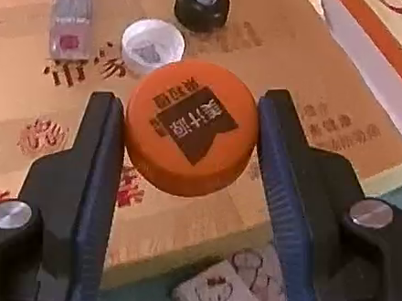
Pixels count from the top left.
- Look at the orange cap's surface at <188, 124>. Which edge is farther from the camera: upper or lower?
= the upper edge
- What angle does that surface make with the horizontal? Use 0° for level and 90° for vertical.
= 14°
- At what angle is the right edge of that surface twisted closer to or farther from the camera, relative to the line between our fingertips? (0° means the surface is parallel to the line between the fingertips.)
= 5° farther from the camera
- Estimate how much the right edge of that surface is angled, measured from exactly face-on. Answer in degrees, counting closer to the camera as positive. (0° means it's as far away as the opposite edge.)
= -6
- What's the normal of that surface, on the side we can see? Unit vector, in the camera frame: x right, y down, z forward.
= (0.11, -0.33, -0.94)
